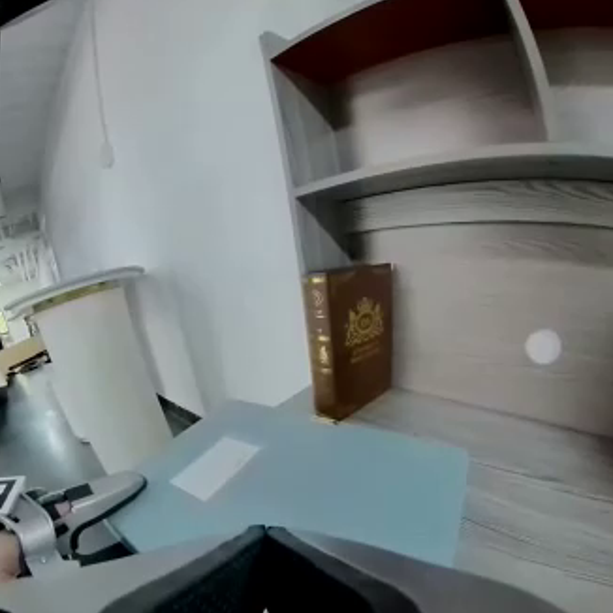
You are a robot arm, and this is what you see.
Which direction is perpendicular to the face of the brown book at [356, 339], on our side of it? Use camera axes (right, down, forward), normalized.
[0.68, 0.05, -0.74]
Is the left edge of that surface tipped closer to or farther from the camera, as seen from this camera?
Closer
